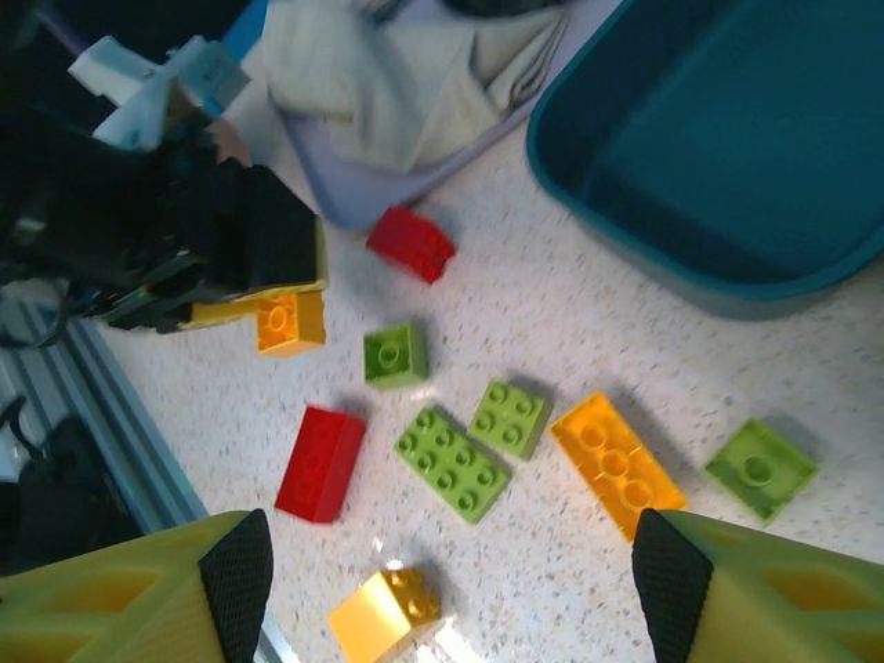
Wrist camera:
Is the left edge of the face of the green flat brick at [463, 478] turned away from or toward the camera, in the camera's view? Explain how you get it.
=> Normal (right, down, forward): [-0.38, -0.35, -0.86]
Result: away
